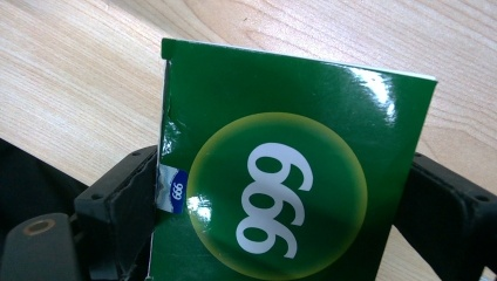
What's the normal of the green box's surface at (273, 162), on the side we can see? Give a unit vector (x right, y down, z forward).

x=-0.09, y=0.19, z=-0.98

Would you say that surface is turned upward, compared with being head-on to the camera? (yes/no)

no

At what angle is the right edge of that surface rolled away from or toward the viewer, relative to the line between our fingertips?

toward by 6°

